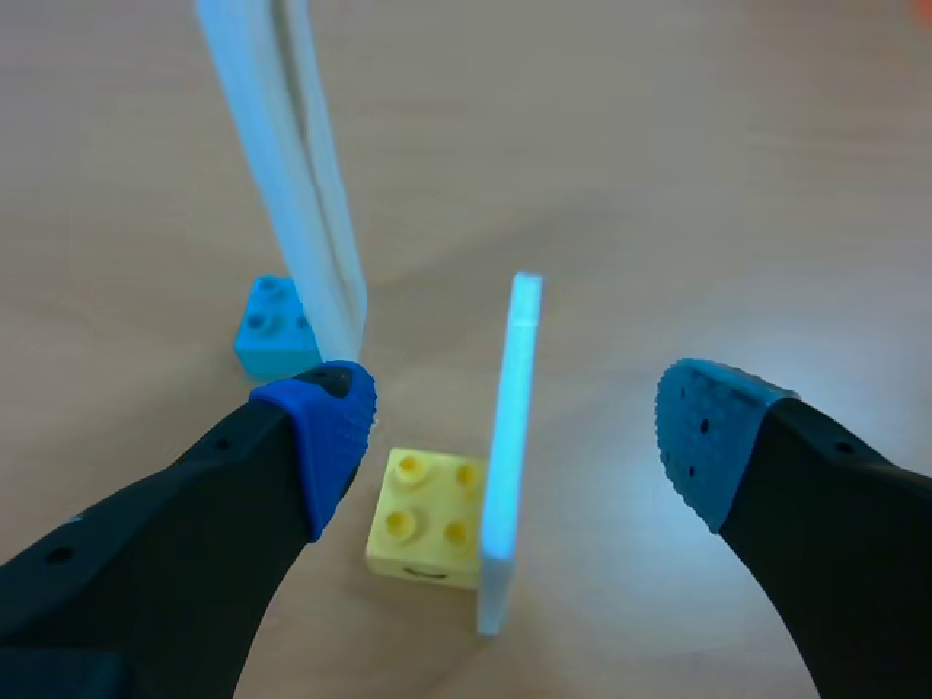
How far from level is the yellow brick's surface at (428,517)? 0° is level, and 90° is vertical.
2 degrees.
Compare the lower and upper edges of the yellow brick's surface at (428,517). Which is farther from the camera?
Upper.
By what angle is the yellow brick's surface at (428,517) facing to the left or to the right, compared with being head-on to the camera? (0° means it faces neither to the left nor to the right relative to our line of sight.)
5 degrees left.
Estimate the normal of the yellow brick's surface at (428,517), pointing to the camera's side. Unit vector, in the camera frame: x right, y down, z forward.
(-0.02, -0.53, -0.85)
